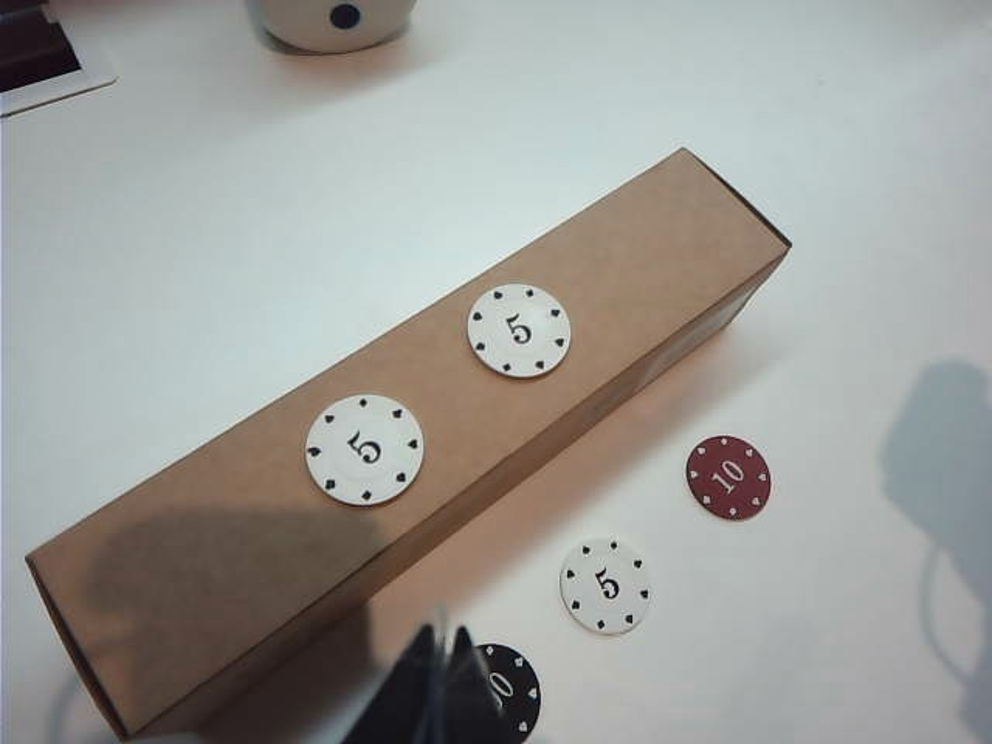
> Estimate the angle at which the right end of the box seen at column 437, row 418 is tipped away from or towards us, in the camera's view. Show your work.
Ends: right column 751, row 190; left column 78, row 680
Axis, left to right (right, down, forward): x=0.77, y=-0.56, z=0.32
Result: away by 17°
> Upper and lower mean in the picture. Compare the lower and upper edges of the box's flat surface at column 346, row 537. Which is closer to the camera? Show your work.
Normal (right, down, forward): x=0.11, y=-0.38, z=-0.92
Result: lower
